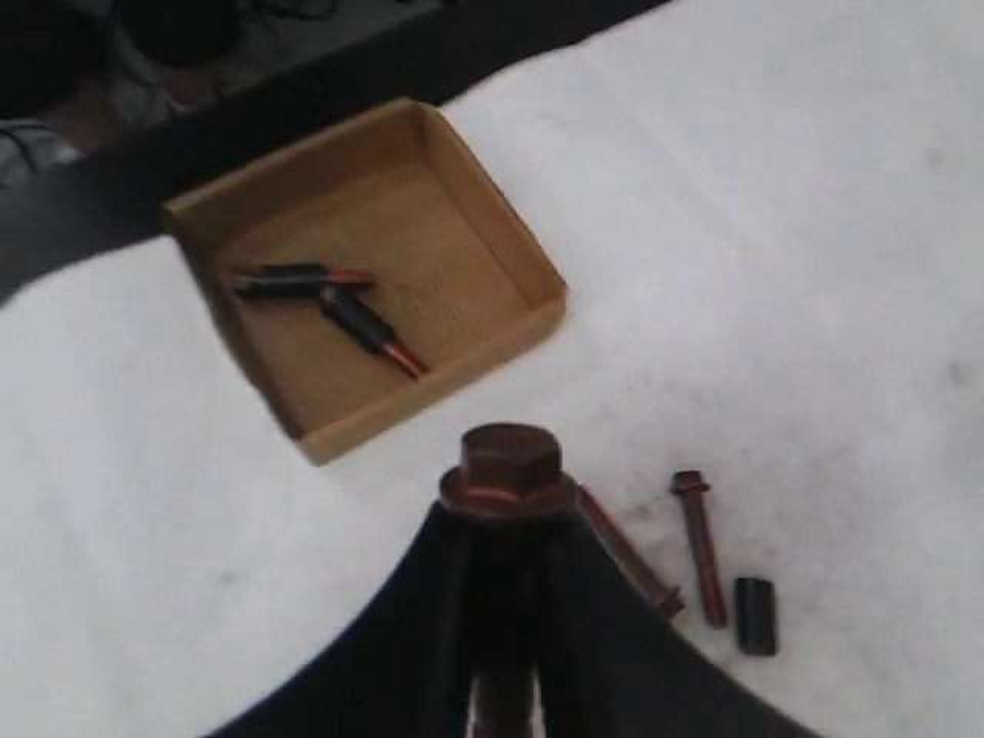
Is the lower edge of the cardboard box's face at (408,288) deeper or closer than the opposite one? Closer.
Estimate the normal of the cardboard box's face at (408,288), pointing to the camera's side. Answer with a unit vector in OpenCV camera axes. [0.05, -0.37, -0.93]
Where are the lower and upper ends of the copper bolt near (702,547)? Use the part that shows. (718,628) and (686,471)
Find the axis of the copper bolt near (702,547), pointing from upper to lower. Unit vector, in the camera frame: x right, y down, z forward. [0.10, 0.93, -0.34]
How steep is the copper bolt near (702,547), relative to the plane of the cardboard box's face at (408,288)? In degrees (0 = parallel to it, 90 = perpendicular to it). 1 degree.
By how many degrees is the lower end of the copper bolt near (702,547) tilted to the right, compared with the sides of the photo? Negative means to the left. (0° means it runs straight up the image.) 12
